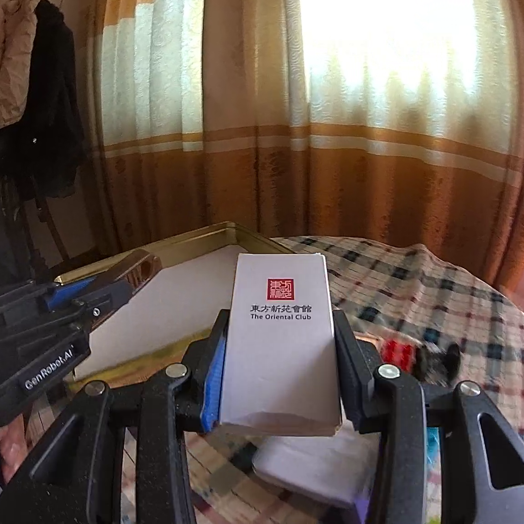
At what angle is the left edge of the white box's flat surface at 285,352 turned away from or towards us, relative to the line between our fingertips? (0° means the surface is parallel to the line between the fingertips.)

1° towards us.

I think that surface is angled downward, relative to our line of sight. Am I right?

No.

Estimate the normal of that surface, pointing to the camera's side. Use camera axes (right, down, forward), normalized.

(-0.03, -0.67, -0.74)

